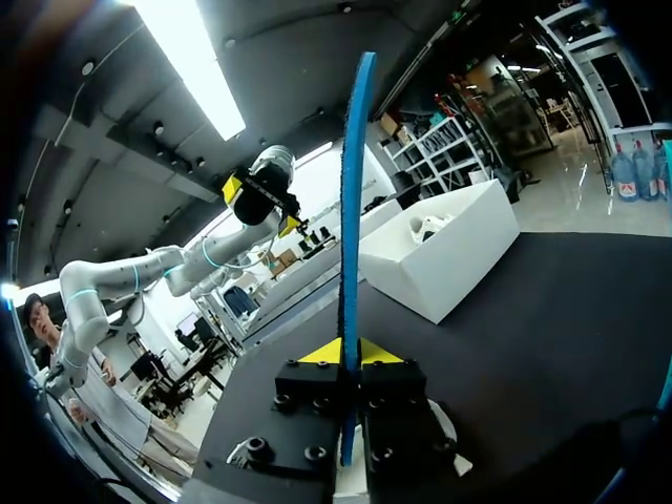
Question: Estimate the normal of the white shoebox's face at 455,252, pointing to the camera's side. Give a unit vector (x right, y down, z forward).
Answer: [0.19, 0.09, -0.98]

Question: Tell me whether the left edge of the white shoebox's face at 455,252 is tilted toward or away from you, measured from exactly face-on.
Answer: Toward

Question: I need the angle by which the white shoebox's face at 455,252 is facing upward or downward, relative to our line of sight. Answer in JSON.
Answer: {"direction": "down", "degrees": 8}

